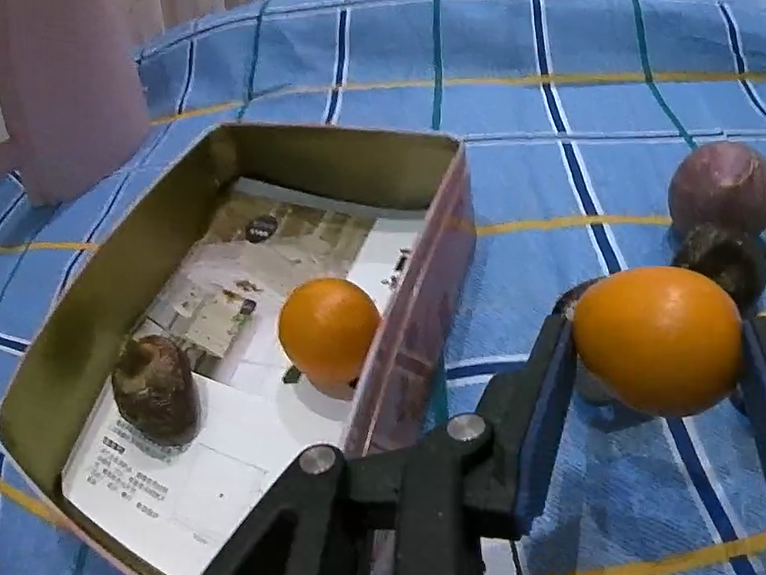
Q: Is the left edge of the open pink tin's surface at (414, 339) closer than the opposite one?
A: yes
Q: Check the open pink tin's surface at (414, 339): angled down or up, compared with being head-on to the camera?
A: down
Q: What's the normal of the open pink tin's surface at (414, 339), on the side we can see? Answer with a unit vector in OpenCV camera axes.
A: [0.91, 0.08, -0.42]
